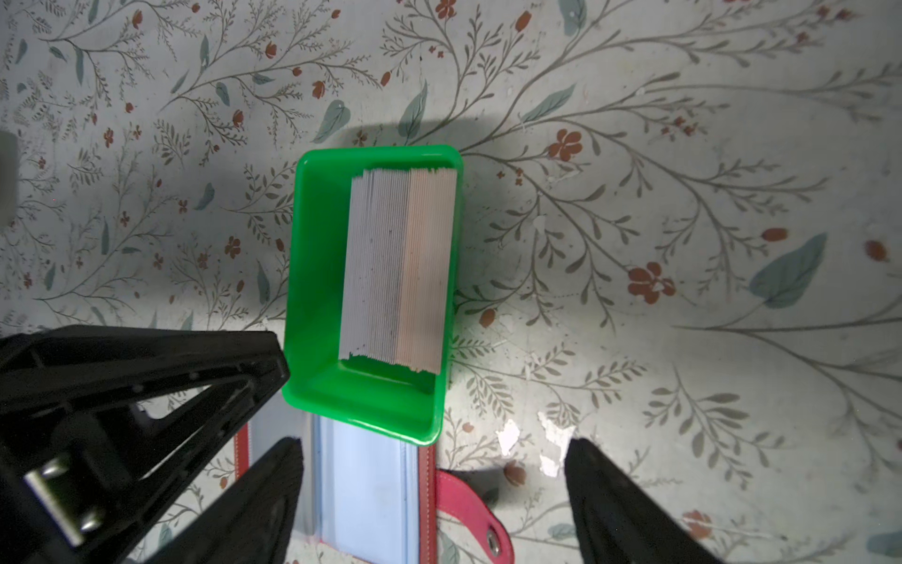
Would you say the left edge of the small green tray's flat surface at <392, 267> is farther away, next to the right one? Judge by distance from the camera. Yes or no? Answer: yes
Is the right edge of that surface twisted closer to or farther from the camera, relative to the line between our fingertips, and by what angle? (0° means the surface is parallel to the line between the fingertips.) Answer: closer by 21 degrees
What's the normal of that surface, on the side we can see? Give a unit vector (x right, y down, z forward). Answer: [-0.30, 0.01, -0.95]
